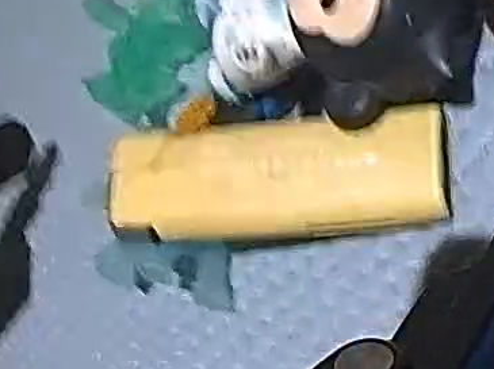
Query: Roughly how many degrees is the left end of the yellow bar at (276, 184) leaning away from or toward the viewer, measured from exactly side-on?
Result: 24° away from the viewer
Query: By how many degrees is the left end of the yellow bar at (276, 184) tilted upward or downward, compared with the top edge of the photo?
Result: 5° downward
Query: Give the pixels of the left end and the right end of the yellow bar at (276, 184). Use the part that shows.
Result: (107, 195) and (449, 167)
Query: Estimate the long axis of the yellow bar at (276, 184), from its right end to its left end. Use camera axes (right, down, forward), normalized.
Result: [-0.90, 0.09, 0.43]
